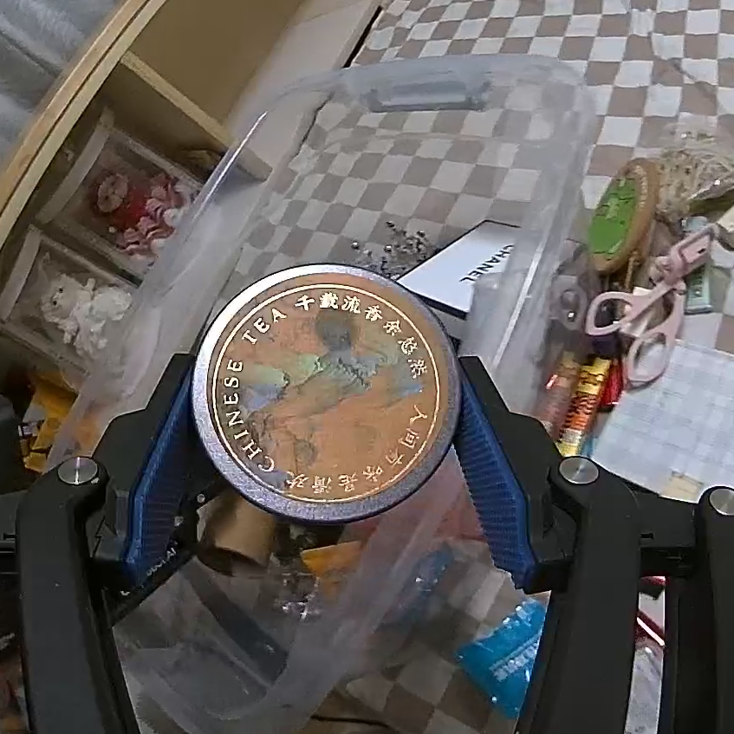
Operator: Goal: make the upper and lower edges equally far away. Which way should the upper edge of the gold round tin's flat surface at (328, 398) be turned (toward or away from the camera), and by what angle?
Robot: Turn it toward the camera by 11 deg
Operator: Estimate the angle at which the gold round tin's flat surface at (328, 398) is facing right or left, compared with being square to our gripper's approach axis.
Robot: Right by 1 deg
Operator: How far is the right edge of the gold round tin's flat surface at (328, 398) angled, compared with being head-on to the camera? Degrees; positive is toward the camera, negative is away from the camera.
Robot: -1
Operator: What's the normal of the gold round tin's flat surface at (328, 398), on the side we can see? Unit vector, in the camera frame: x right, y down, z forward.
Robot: (0.08, -0.25, -0.96)
